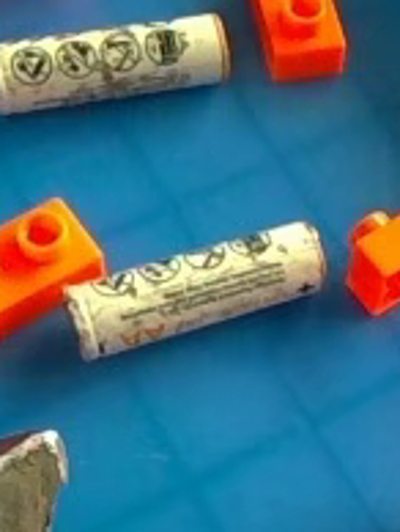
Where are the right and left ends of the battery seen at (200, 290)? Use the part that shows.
(324, 253) and (73, 328)
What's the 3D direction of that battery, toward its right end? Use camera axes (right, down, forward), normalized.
(0.94, -0.28, 0.18)
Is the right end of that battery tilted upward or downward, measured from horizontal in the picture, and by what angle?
17 degrees up
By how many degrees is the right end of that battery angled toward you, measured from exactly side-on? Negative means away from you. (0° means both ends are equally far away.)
-10
